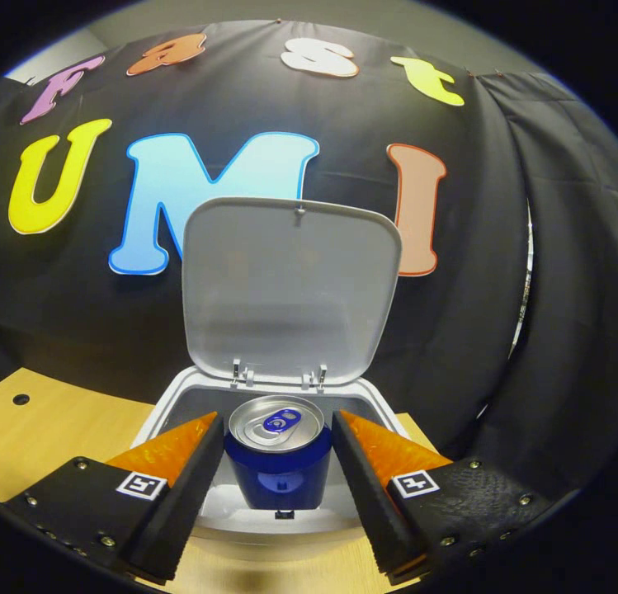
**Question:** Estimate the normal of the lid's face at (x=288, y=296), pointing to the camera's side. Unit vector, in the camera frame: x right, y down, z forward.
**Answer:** [0.11, 0.32, -0.94]

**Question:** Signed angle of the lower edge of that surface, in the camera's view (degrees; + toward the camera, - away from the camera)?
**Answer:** -19

